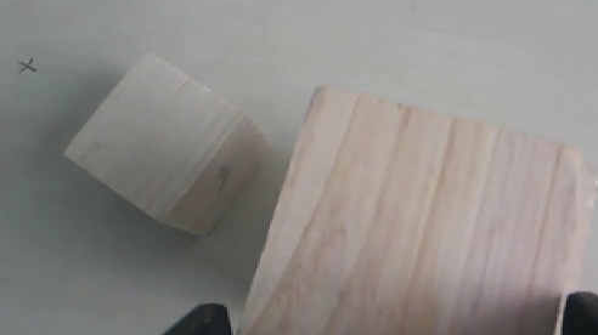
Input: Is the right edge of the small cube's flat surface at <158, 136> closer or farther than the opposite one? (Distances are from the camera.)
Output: Closer.
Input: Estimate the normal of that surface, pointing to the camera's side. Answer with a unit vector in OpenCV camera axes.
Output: [-0.16, -0.23, -0.96]
